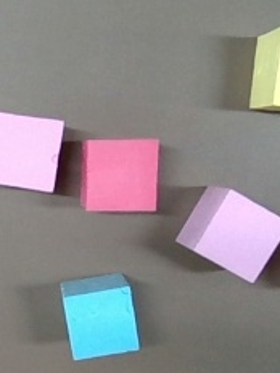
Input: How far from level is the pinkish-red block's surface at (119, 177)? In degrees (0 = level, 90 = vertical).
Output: 0°
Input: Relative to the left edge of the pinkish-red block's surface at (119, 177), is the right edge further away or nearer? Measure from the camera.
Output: further away
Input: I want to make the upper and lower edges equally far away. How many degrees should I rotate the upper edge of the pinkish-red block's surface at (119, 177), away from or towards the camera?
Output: turn it 2° away from the camera
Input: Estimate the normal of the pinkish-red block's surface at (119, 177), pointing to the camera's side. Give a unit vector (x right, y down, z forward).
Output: x=0.17, y=0.05, z=-0.98
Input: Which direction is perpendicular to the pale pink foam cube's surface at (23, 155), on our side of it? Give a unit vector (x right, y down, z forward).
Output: x=0.18, y=0.05, z=-0.98
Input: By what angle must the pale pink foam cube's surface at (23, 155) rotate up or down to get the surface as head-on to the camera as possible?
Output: 0°
